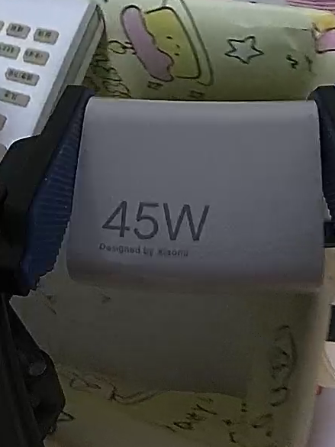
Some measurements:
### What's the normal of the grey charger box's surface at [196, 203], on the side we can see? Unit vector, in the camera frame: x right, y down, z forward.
[-0.16, 0.01, -0.99]

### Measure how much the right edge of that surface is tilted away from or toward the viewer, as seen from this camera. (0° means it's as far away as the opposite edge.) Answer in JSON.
{"direction": "toward", "degrees": 6}

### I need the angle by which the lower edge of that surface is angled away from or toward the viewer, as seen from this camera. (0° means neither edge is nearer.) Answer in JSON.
{"direction": "toward", "degrees": 2}

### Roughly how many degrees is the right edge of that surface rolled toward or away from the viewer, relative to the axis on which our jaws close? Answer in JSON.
{"direction": "toward", "degrees": 6}

